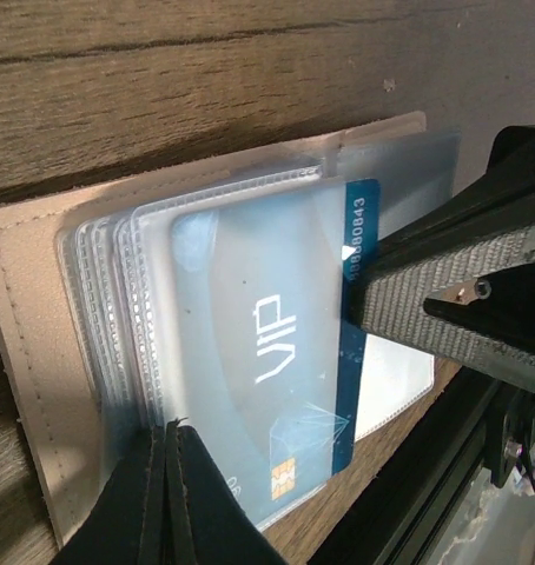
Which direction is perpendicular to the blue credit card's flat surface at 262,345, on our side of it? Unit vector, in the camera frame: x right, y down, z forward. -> x=0.68, y=0.24, z=-0.69
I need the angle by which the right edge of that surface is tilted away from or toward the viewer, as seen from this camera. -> Away by 45 degrees.
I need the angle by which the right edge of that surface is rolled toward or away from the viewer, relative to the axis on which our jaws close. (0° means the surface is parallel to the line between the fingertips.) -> Away by 31 degrees.
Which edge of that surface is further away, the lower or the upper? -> Lower.
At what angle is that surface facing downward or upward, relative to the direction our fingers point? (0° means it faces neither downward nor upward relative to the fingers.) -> Up by 7 degrees.
